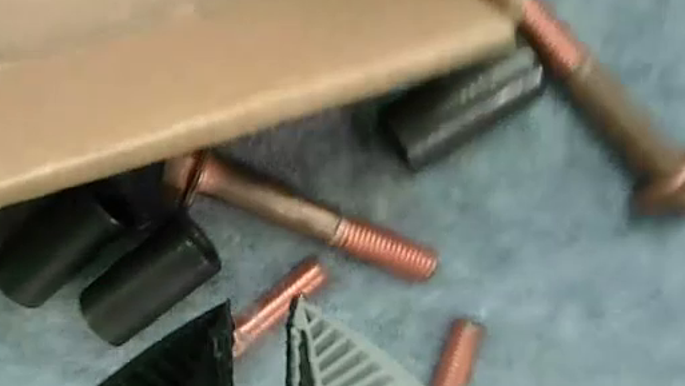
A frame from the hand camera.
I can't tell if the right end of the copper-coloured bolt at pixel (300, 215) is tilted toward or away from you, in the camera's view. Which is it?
Away.

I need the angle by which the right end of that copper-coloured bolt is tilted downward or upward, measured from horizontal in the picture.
23 deg down.

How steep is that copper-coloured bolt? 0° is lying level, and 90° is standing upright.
4 deg.

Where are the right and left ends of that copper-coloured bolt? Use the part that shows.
(434, 272) and (169, 159)

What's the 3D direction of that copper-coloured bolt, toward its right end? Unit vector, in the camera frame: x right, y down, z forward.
(0.88, 0.39, 0.28)

